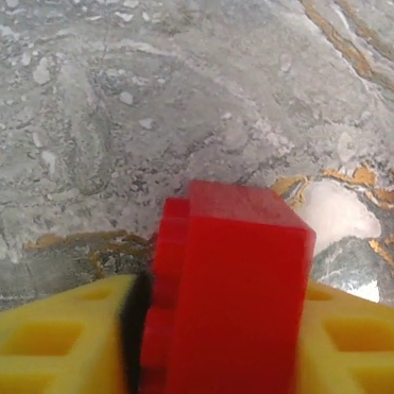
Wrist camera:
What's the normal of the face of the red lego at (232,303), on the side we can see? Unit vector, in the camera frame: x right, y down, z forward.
(0.00, 0.25, -0.97)
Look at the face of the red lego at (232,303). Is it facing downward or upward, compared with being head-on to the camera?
Down
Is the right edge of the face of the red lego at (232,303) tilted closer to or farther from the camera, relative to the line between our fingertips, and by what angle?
1° farther
